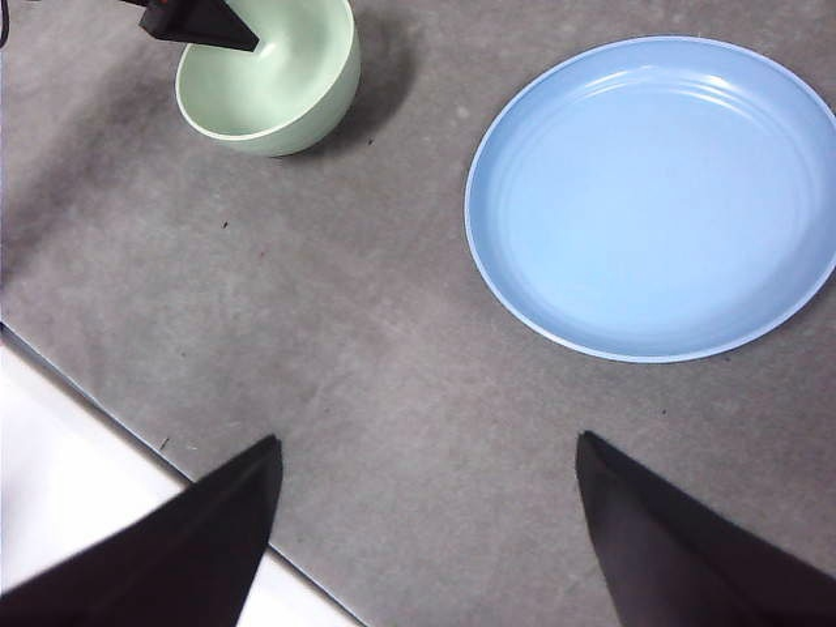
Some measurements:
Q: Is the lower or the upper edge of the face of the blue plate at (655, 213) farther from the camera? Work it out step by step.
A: Normal (right, down, forward): (-0.32, -0.33, -0.89)
Result: upper
